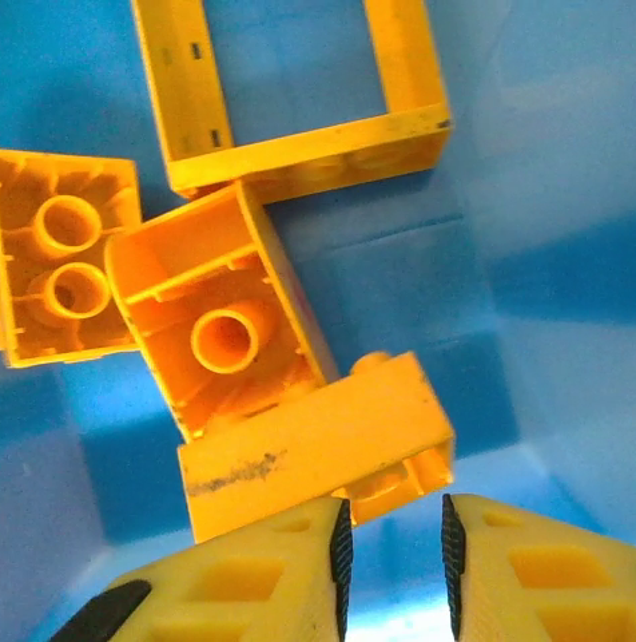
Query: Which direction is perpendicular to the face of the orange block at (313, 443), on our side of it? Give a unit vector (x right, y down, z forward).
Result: [-0.31, -0.48, -0.82]
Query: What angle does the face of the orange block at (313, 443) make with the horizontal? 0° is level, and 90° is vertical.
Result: 34°
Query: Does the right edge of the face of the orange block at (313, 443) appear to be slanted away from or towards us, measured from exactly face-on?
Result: towards
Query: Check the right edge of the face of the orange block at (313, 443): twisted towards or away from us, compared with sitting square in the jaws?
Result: towards
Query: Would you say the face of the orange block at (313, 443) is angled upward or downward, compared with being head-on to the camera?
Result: up
